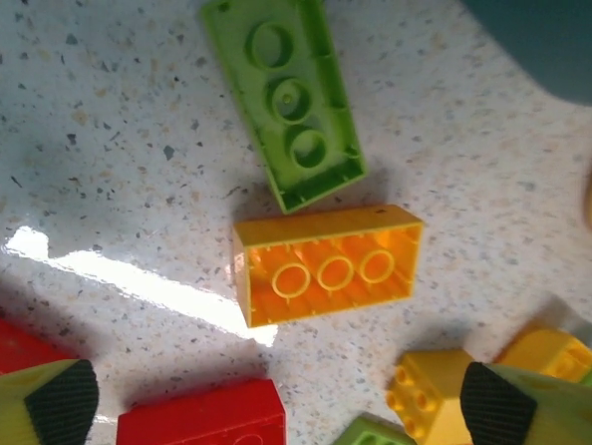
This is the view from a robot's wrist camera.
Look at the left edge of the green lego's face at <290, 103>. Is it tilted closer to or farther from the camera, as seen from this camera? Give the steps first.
Normal (right, down, forward): x=0.34, y=0.33, z=-0.88
Result: closer to the camera

